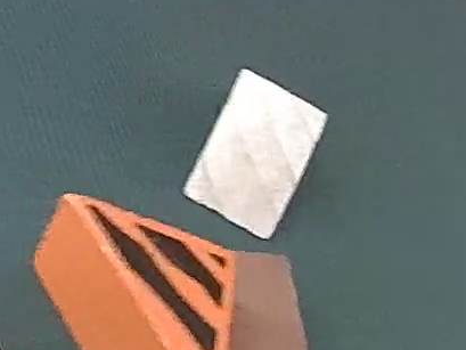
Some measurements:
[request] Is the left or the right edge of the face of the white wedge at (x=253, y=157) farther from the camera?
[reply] right
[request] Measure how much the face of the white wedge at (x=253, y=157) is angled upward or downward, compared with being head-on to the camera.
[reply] up by 2°
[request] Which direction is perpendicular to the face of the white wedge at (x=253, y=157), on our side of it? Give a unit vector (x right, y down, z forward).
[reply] (0.14, -0.01, -0.99)
